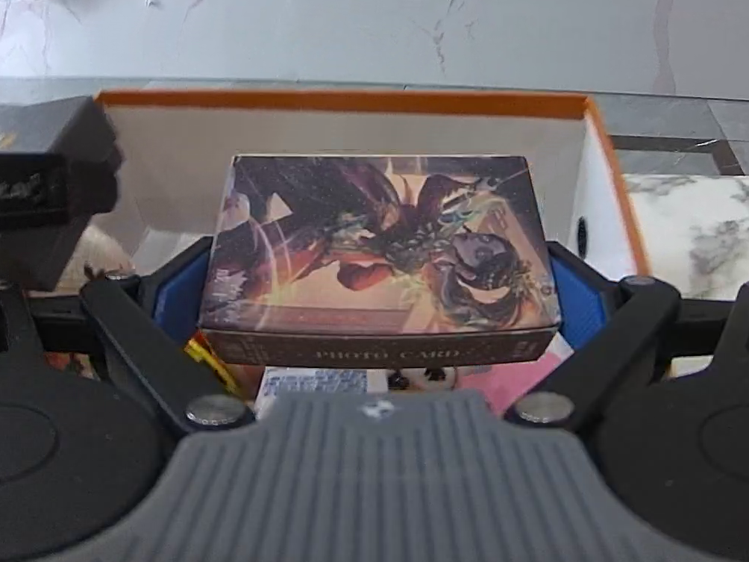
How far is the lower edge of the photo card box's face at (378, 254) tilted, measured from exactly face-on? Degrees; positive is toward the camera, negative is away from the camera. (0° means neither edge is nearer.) 31
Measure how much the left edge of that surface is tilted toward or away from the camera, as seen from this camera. 1 degree toward
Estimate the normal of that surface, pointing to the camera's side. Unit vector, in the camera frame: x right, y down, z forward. [0.00, -0.47, -0.88]
